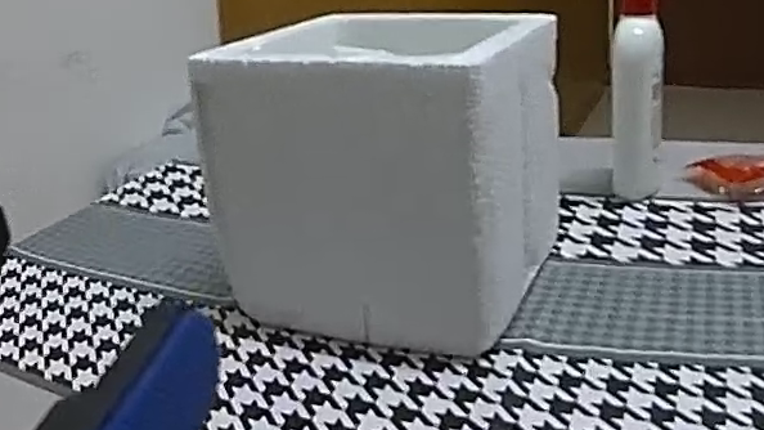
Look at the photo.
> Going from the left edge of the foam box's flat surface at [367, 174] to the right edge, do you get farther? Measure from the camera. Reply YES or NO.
NO
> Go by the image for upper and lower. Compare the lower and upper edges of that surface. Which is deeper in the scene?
lower
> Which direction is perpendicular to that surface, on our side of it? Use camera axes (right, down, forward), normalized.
(-0.40, 0.36, -0.84)
